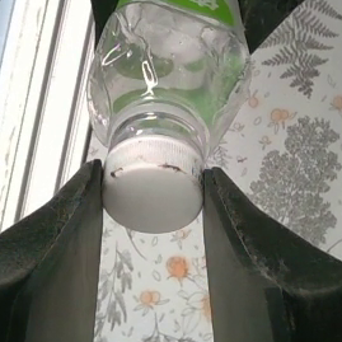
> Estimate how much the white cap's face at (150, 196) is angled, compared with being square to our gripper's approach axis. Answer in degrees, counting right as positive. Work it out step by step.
Normal (right, down, forward): [0.01, 0.64, -0.77]
Fingers: [-0.01, -0.83, 0.55]
Result: 0
